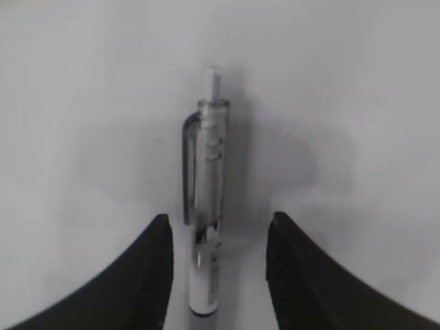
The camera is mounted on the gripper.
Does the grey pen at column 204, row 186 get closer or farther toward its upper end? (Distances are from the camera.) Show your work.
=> Ends: upper column 208, row 67; lower column 199, row 315
Axis, lower to upper (right, down, forward): x=0.05, y=-0.93, z=-0.37
Result: Closer.
